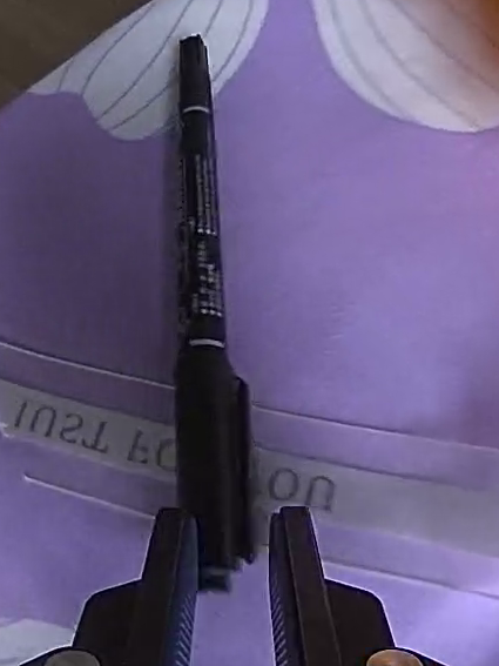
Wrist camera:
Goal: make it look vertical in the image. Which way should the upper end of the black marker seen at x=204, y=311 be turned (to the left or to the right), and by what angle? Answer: Turn it 3° right.
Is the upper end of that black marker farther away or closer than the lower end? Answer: Farther away.
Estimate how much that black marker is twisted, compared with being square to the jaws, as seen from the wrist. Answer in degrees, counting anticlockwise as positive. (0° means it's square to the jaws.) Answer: 5
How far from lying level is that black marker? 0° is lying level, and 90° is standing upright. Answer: 0°.
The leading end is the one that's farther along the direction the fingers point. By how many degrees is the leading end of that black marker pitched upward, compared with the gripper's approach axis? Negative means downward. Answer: 51
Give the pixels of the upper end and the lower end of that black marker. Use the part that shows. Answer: x=191, y=35 and x=220, y=586
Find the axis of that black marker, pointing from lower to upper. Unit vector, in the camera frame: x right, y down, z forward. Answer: (-0.07, -0.90, 0.42)
